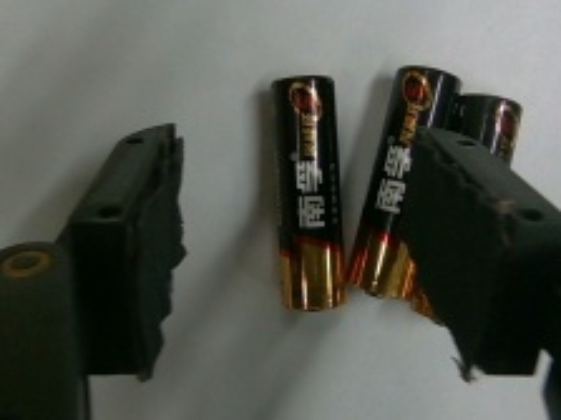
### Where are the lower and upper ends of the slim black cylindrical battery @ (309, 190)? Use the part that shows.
(317, 308) and (301, 76)

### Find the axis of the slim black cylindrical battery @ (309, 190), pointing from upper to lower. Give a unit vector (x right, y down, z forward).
(0.06, 0.99, 0.11)

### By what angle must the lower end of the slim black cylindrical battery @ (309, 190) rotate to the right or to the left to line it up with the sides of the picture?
turn it to the left by 4°

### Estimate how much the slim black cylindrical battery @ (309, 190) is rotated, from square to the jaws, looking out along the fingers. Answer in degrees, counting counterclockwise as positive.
4

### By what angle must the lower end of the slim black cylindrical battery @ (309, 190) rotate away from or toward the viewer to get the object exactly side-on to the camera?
turn it toward the viewer by 5°

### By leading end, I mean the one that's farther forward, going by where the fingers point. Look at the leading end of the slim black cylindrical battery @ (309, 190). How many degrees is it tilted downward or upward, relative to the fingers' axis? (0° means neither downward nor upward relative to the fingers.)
upward by 73°

